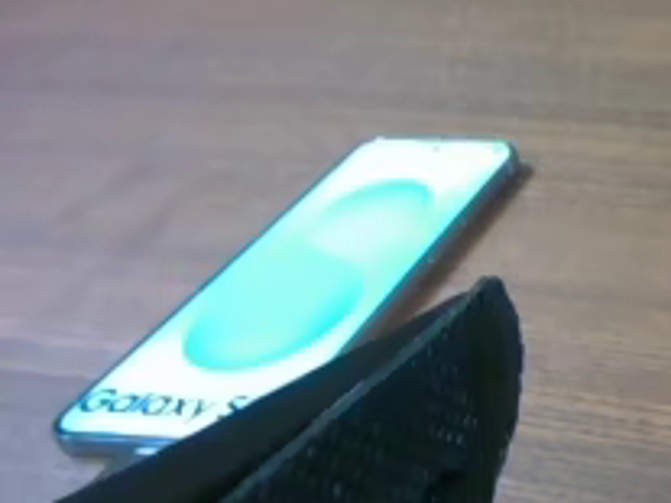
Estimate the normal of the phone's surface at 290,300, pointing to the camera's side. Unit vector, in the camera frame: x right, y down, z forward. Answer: [-0.31, -0.78, -0.54]
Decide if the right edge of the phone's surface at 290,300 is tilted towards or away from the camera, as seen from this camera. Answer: Towards.
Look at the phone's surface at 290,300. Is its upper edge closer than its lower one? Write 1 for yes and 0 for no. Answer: 0
